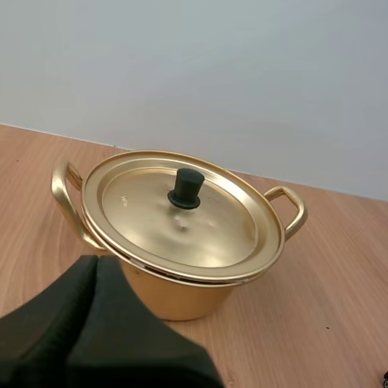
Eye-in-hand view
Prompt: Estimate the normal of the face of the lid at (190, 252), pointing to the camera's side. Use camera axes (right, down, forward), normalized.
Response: x=0.28, y=-0.80, z=-0.52

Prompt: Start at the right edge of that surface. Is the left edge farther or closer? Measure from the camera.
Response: closer

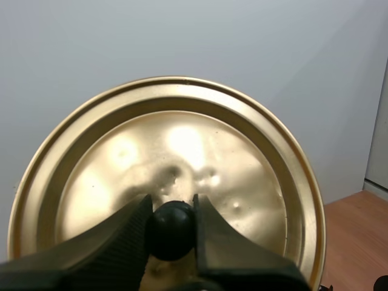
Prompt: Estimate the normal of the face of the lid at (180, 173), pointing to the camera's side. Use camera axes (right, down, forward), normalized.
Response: x=0.04, y=-0.20, z=-0.98

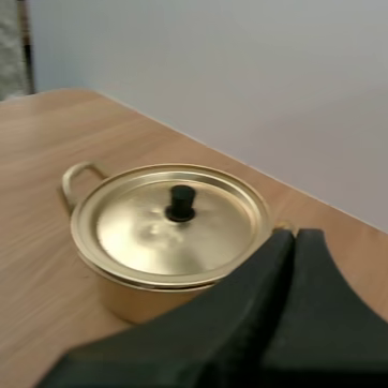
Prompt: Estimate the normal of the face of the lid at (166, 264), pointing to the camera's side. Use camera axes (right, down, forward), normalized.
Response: x=0.09, y=-0.79, z=-0.60

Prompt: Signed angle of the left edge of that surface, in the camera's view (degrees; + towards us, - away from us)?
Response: 3

